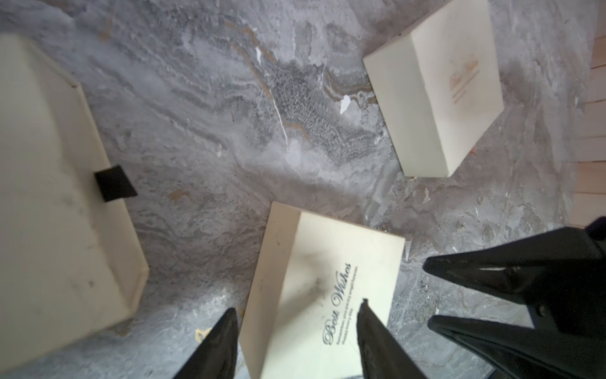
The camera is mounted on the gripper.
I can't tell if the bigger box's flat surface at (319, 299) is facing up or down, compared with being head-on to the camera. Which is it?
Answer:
Down.
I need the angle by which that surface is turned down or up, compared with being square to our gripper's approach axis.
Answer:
21 deg up.
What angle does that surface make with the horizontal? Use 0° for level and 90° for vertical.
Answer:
2 deg.
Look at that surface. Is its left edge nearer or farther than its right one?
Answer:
Nearer.
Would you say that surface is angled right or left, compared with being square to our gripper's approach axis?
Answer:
Right.
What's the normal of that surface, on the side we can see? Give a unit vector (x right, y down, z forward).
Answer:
x=0.46, y=0.08, z=-0.88
